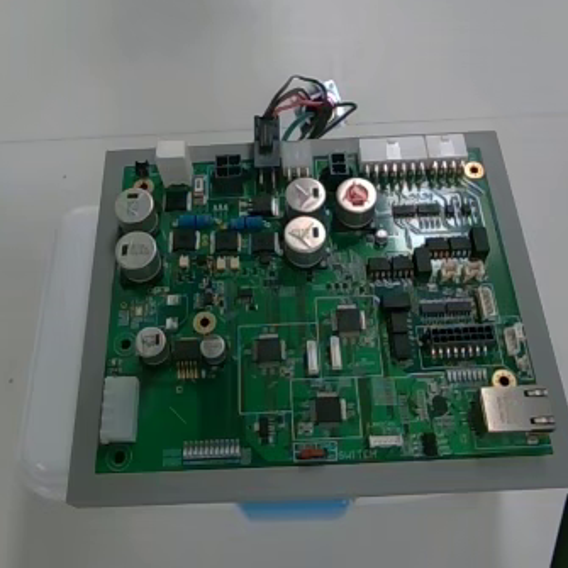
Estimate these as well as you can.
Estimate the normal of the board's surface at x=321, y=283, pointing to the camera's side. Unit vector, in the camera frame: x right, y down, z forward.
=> x=-0.04, y=-0.40, z=-0.92
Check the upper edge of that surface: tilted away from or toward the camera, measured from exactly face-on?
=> away
